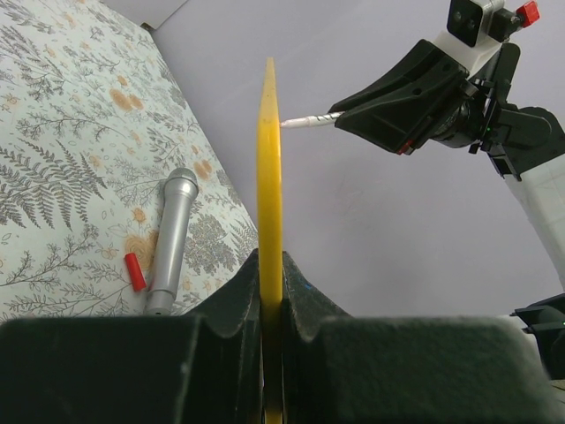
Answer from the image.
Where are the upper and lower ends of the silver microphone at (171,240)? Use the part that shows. (183,168) and (159,315)
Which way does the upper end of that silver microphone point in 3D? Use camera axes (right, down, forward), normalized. [-0.11, -0.68, 0.73]
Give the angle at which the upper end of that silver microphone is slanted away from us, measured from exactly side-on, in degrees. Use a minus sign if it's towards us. 44
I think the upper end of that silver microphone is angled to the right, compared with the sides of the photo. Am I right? yes
